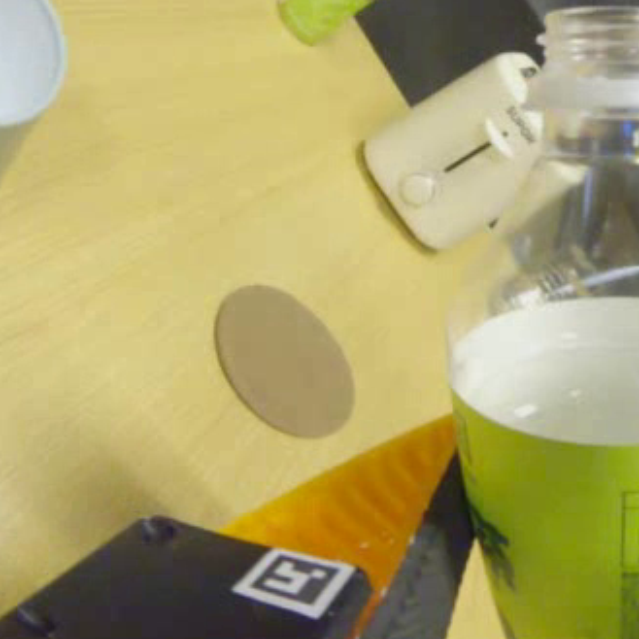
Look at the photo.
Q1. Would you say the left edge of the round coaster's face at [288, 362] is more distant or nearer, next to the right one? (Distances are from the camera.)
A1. Nearer.

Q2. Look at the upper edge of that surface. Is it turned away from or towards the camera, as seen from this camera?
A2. Away.

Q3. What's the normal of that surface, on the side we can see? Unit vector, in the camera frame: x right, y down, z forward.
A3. [0.71, -0.41, -0.57]

